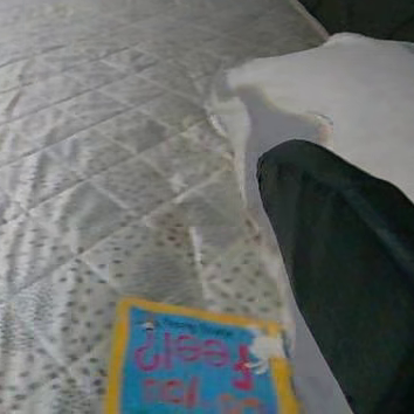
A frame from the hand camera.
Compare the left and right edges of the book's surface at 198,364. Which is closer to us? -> left
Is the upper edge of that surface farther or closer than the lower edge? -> farther
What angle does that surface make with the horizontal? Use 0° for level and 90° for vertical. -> 3°
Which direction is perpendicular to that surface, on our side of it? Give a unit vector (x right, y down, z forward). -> x=0.18, y=-0.74, z=-0.65
